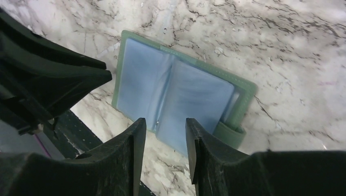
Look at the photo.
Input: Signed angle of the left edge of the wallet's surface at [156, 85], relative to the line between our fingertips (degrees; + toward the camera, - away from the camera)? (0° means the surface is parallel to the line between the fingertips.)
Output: -34
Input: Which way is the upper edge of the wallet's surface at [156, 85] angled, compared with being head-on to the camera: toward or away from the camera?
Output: toward the camera
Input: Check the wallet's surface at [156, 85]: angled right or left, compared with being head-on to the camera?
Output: left
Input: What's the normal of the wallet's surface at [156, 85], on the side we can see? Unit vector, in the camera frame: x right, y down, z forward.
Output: [-0.56, 0.18, -0.81]
